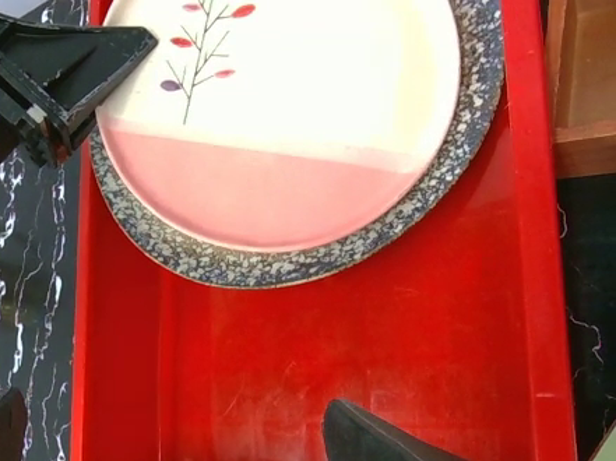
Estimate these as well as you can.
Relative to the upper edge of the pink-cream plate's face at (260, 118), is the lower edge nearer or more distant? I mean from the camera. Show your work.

Normal (right, down, forward): [0.10, -0.26, -0.96]
Result: Nearer.

